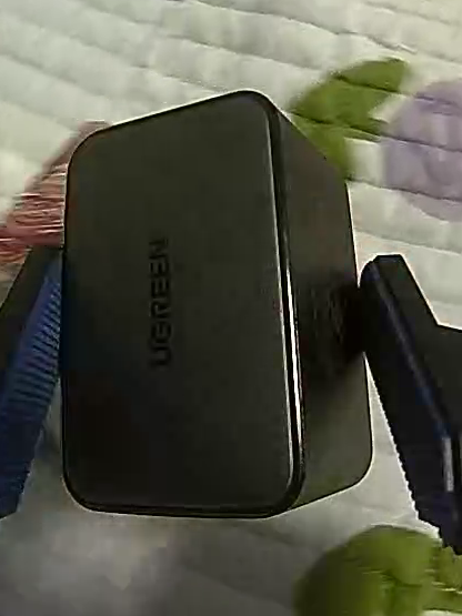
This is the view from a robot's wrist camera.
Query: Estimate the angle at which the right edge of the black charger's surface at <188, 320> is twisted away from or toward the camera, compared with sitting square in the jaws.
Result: 25 deg toward.
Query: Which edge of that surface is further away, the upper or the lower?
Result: Upper.
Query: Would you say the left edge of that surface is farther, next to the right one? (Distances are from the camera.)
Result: Yes.
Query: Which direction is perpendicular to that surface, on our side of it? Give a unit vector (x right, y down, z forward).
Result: [-0.40, -0.15, -0.90]
